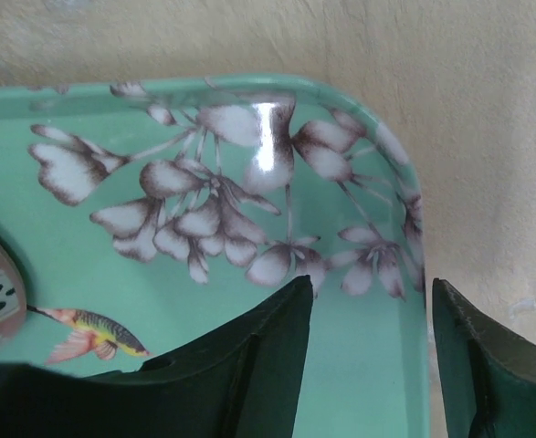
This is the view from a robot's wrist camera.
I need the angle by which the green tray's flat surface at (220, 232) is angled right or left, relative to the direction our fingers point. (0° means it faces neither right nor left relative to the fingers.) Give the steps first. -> Normal (right, down, forward): (-0.27, 0.50, -0.82)
Fingers: (0.20, -0.74, 0.64)
Result: 1° left
